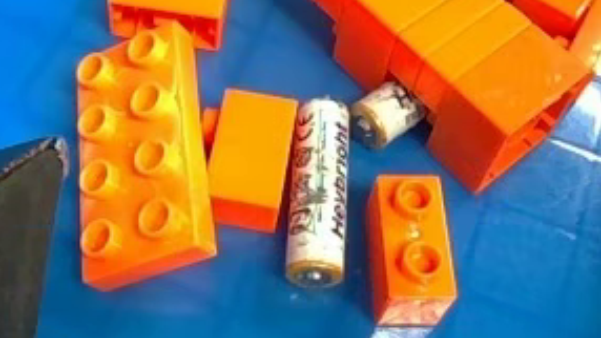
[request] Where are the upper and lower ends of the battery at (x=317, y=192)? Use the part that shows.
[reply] (x=321, y=99) and (x=314, y=287)
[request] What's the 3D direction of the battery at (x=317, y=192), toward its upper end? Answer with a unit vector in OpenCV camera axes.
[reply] x=0.04, y=-0.87, z=0.49
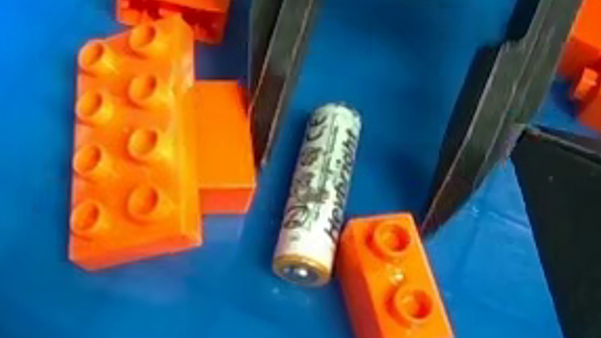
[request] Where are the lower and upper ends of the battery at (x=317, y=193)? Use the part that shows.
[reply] (x=298, y=284) and (x=336, y=102)
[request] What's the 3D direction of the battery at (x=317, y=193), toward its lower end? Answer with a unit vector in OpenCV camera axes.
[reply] x=-0.20, y=0.86, z=-0.48
